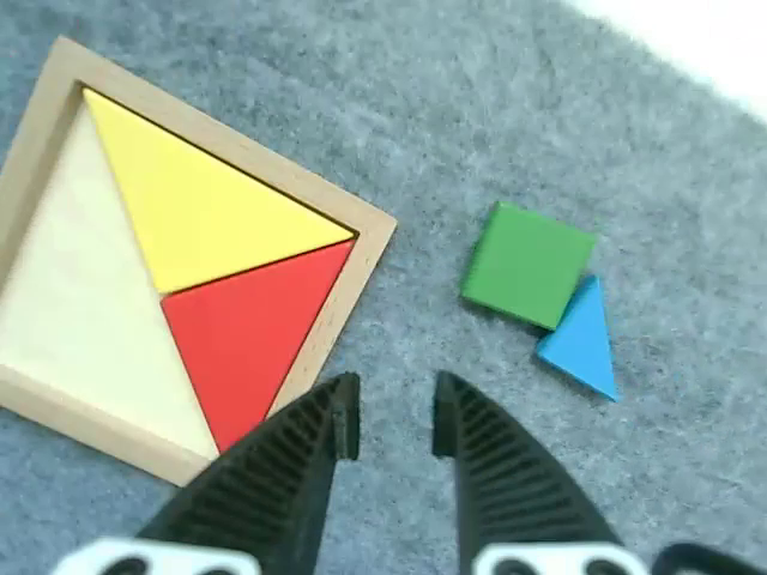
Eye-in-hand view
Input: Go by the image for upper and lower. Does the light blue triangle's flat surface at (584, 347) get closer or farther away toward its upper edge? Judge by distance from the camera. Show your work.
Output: Normal (right, down, forward): (-0.02, 0.17, -0.99)
Result: closer
